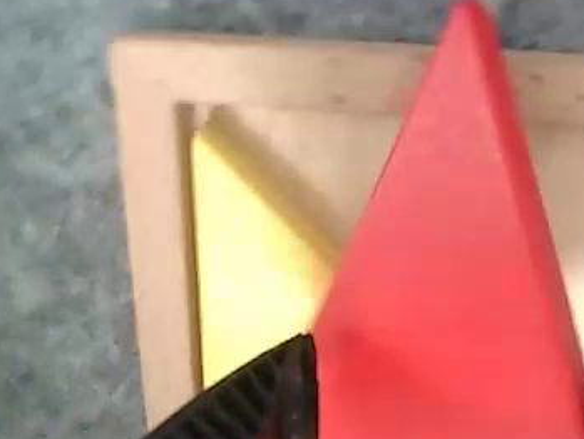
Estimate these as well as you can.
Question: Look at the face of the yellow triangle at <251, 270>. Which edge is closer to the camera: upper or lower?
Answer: the upper edge

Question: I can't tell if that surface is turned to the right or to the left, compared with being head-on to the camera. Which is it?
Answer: to the left

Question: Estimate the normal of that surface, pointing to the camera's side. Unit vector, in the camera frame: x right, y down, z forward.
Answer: (-0.18, 0.38, -0.91)

